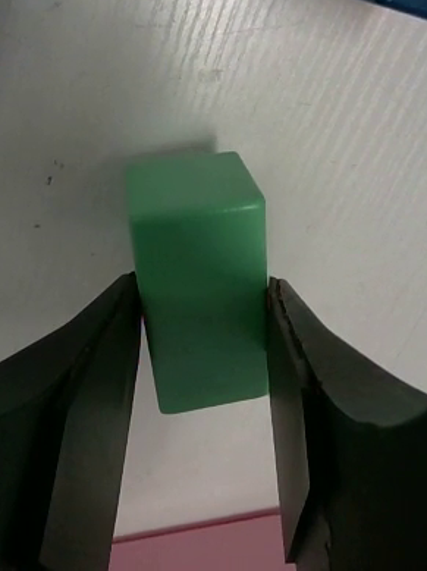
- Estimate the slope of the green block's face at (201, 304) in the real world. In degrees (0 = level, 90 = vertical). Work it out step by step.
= Normal (right, down, forward): x=0.15, y=0.56, z=-0.81
Up: x=0.21, y=0.54, z=-0.82
Result: 3 deg
